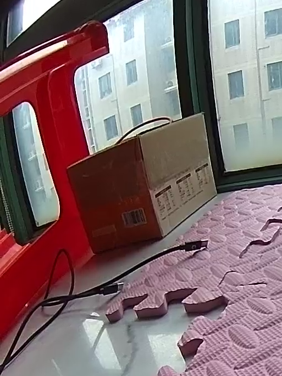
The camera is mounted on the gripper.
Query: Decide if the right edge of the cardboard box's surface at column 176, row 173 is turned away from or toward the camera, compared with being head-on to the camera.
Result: Away.
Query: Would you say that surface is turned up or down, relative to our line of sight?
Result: Up.
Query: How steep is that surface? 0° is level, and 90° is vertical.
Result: 90 degrees.
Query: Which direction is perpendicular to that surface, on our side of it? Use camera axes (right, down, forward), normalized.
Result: [0.74, -0.15, -0.65]
